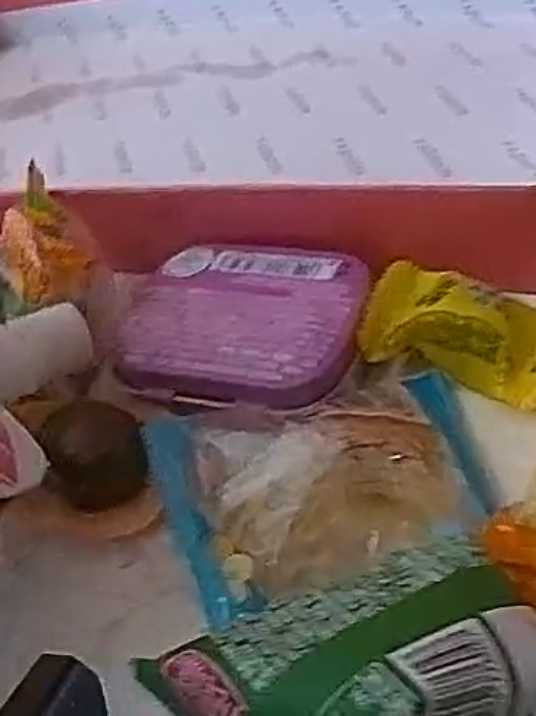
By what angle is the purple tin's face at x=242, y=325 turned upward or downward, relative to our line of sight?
up by 47°

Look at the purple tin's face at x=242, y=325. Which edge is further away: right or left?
left

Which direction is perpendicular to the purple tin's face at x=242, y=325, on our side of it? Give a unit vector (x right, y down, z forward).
x=-0.22, y=-0.68, z=-0.70

